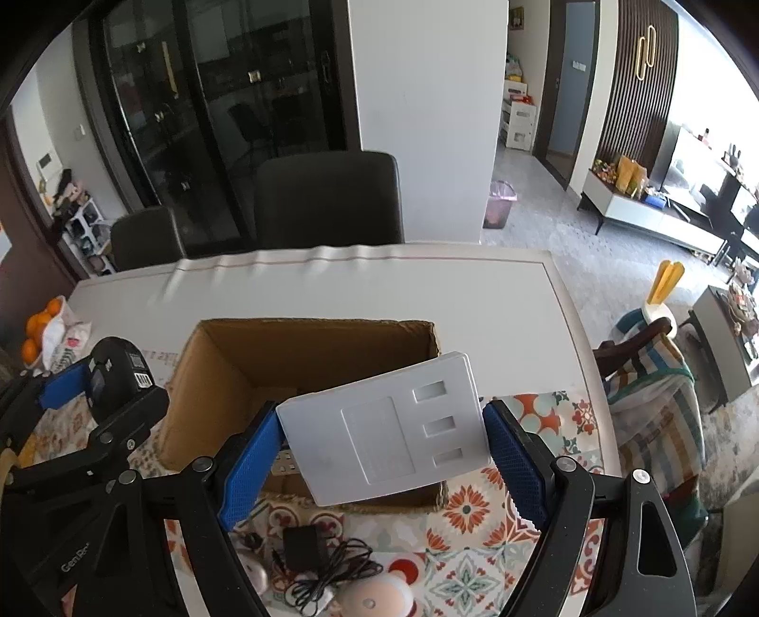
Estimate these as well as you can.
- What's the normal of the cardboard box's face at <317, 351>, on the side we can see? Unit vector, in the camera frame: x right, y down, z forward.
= [-0.08, 0.77, -0.64]
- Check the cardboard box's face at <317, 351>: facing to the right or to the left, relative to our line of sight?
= To the left
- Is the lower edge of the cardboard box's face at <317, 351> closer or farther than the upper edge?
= Farther
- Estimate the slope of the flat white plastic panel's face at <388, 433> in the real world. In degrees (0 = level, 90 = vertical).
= 37°
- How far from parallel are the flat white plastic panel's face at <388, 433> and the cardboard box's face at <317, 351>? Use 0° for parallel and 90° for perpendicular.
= 53°
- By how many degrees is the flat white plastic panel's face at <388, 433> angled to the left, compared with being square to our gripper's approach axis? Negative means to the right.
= 2
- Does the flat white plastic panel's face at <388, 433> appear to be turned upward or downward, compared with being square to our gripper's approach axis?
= Upward
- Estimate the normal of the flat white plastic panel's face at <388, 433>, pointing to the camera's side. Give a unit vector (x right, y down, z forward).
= [-0.04, -0.04, -1.00]
